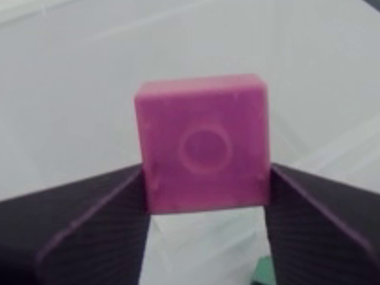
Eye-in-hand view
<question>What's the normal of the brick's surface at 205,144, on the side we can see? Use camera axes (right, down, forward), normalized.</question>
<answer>(-0.03, 0.24, -0.97)</answer>
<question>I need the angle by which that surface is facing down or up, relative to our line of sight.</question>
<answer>14° down</answer>
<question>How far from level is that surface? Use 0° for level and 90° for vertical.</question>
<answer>50°</answer>
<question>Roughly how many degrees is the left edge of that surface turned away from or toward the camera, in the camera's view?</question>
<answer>0°</answer>
